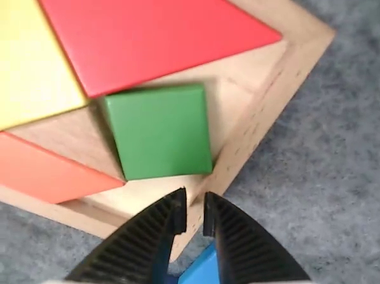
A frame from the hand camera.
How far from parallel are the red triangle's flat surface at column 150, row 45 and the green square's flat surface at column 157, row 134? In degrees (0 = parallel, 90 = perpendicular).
3°
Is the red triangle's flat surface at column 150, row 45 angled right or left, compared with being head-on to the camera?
left
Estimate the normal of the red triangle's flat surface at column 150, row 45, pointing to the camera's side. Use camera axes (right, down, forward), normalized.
(-0.09, 0.41, -0.91)
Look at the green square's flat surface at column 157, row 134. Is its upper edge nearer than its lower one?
yes
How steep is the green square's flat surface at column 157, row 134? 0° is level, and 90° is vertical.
1°
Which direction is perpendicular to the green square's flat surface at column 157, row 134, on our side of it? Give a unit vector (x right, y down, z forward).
(-0.04, 0.44, -0.90)
